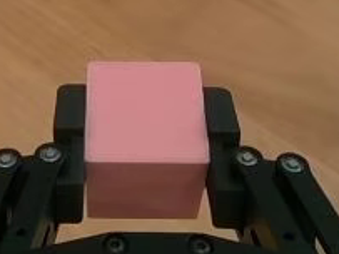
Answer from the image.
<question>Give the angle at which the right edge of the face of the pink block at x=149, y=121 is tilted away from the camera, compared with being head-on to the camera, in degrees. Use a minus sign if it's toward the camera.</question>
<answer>3</answer>
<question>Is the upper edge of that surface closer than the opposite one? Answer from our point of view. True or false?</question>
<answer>false</answer>
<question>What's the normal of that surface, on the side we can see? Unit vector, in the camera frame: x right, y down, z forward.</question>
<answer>[0.06, -0.64, -0.77]</answer>
